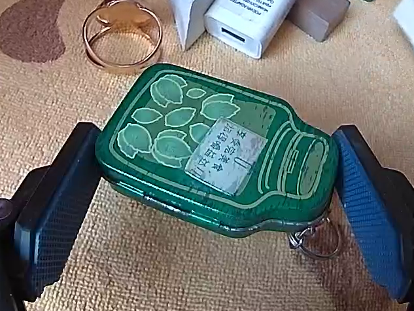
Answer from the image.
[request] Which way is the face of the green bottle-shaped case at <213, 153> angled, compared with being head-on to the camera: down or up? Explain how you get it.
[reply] Normal (right, down, forward): (0.03, -0.46, -0.89)
Result: up
